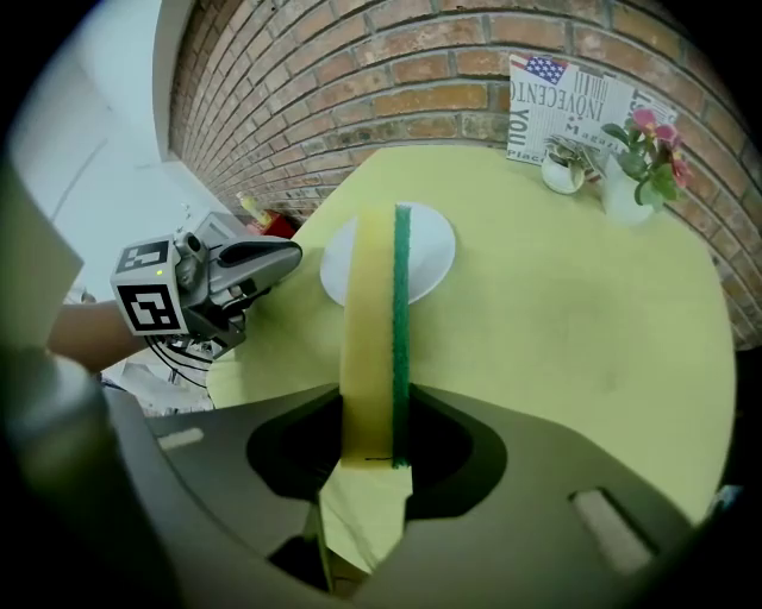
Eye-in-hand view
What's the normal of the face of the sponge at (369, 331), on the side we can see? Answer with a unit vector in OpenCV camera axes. x=-0.03, y=-0.36, z=-0.93
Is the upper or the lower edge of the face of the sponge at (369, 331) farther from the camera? upper
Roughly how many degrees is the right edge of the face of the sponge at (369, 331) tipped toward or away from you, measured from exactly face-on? toward by 5 degrees
